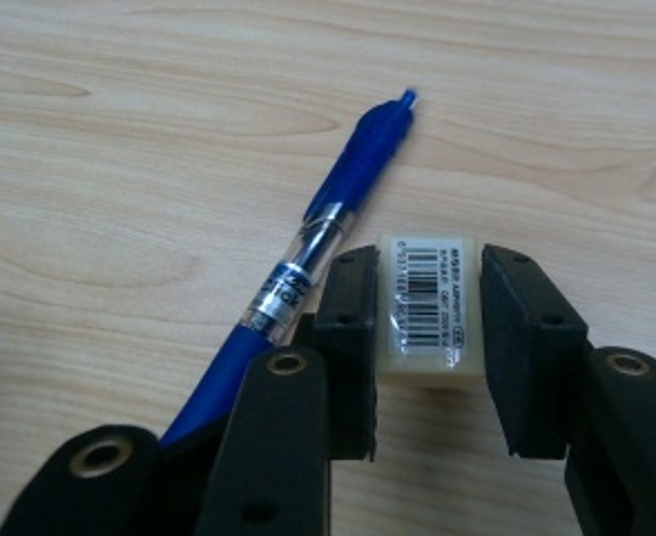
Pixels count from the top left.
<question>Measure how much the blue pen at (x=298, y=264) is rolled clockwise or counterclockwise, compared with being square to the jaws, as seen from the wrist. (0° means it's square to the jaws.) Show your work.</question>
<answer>Ends: upper (x=408, y=88); lower (x=180, y=454)
Axis, lower to upper (right, down, forward): [0.47, -0.80, 0.36]
Fingers: [0.10, -0.31, 0.95]
Result: Clockwise by 34°.</answer>
